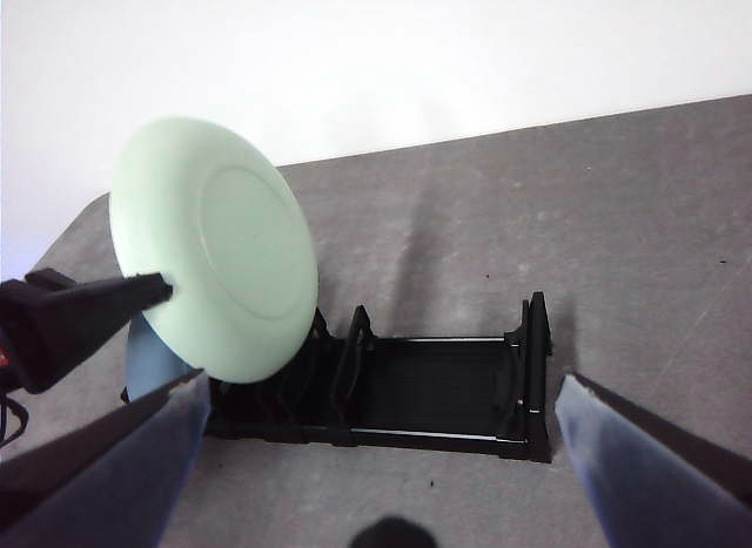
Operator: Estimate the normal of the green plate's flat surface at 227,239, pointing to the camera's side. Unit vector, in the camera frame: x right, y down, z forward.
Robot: x=0.87, y=-0.17, z=-0.47
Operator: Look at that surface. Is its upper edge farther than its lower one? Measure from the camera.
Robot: Yes
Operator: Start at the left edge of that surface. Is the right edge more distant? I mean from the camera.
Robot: Yes
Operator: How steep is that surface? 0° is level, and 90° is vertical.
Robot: 80 degrees
